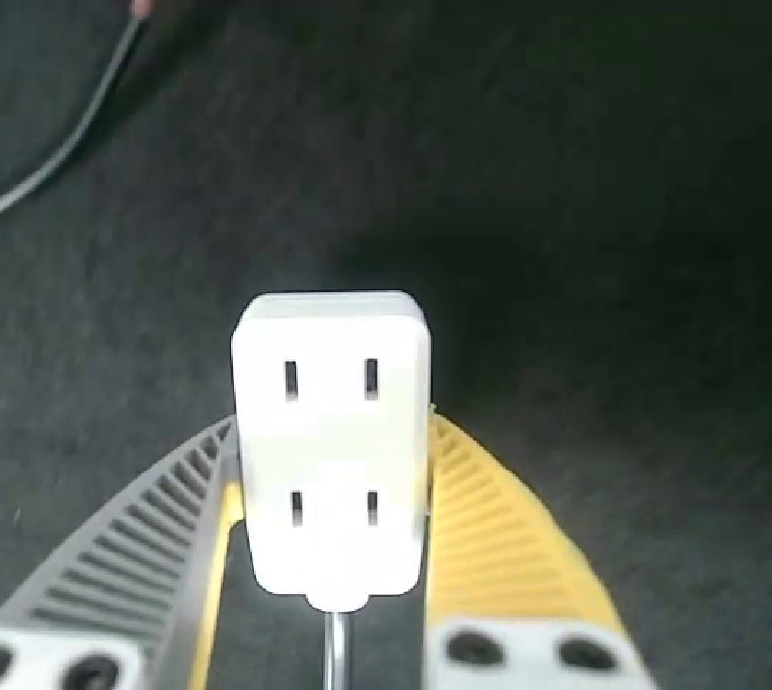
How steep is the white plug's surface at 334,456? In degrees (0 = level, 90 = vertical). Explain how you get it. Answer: Normal (right, down, forward): [0.03, 0.35, -0.94]
Up: [-0.14, 0.29, -0.95]
Result: 10 deg
